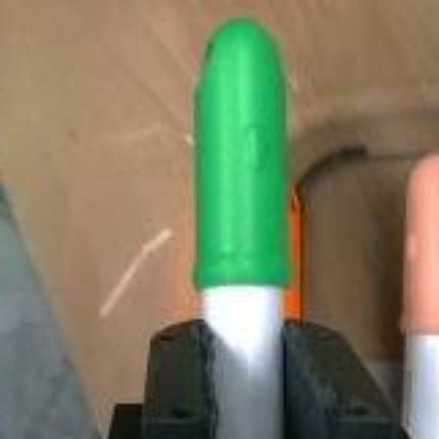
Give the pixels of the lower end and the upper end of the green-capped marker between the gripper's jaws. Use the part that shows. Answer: (245, 287) and (242, 20)
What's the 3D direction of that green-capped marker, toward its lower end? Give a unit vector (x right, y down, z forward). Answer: [0.01, 0.97, -0.24]
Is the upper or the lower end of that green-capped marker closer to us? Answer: Lower.
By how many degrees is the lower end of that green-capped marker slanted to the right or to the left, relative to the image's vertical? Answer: Right by 1 degree.
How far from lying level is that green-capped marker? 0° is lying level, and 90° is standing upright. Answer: 1 degree.
